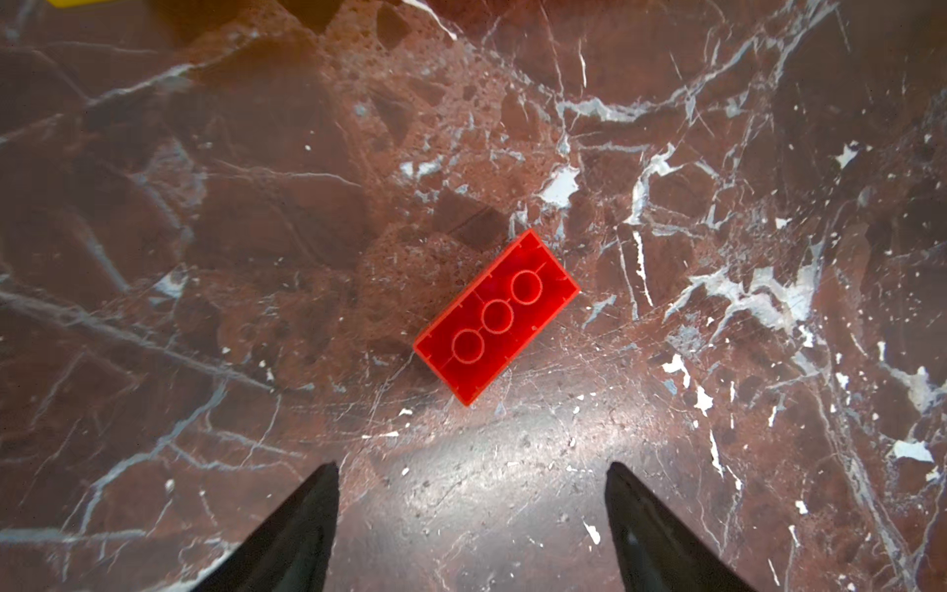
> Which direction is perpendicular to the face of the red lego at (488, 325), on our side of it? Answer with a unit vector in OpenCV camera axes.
x=0.10, y=0.00, z=-0.99
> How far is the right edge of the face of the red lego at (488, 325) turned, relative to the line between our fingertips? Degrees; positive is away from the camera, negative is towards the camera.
5
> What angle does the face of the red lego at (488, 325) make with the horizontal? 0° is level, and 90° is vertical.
3 degrees
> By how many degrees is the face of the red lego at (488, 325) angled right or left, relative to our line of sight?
8 degrees right
